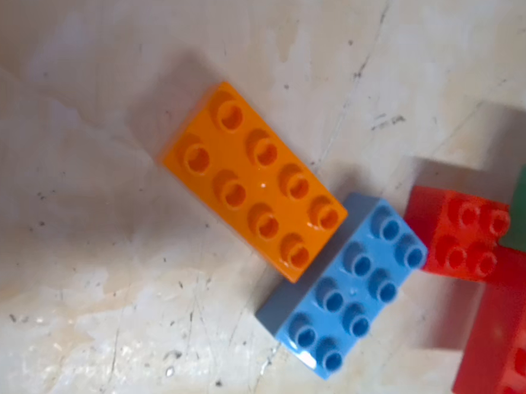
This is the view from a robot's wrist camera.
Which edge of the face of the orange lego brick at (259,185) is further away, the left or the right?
The right edge
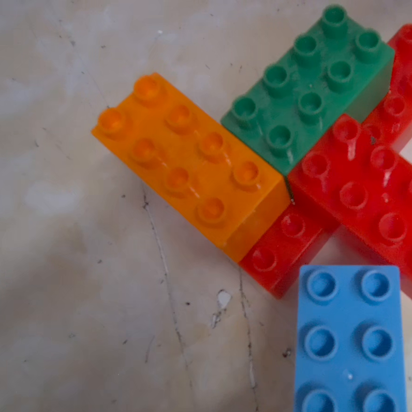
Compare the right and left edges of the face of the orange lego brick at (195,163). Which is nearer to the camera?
The right edge
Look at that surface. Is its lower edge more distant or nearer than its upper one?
Nearer
